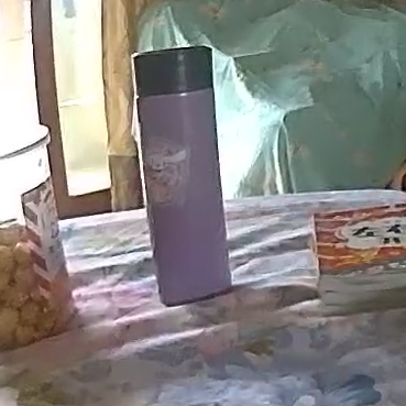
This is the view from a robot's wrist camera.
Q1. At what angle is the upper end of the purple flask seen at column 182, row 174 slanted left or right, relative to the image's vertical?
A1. Left by 7°

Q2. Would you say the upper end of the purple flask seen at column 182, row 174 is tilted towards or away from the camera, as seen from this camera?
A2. Towards

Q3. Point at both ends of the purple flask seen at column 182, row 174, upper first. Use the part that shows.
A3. column 170, row 48 and column 200, row 300

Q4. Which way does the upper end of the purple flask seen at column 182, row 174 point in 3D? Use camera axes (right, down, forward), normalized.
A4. [-0.13, -0.97, -0.22]

